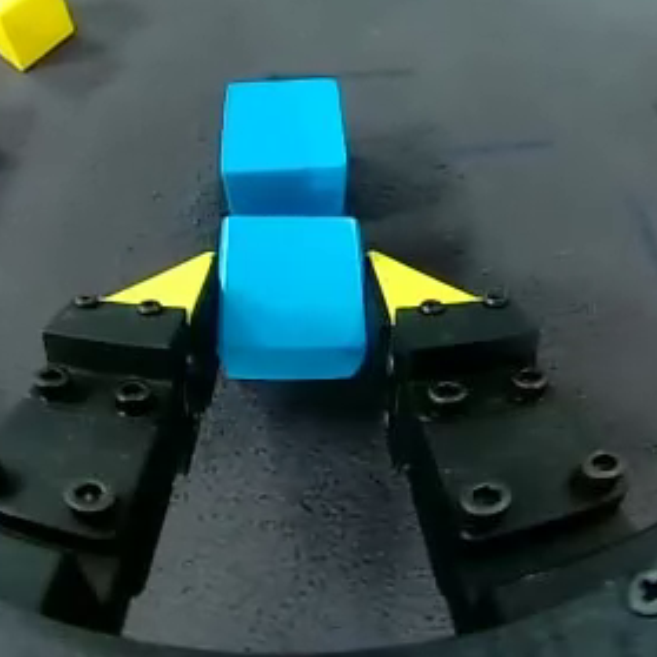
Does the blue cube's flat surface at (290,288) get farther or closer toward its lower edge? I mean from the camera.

Closer.

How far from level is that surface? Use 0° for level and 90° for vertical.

1°.

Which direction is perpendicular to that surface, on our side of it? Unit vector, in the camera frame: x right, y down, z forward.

x=0.04, y=-0.30, z=-0.95

